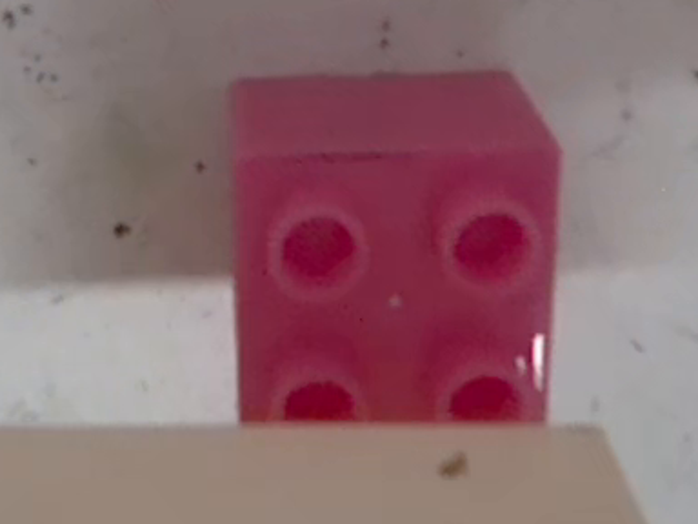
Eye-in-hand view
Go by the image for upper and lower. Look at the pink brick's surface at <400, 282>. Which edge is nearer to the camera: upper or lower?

upper

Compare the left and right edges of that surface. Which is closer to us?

left

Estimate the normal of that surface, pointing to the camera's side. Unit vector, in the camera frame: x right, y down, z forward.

(0.09, 0.36, -0.93)

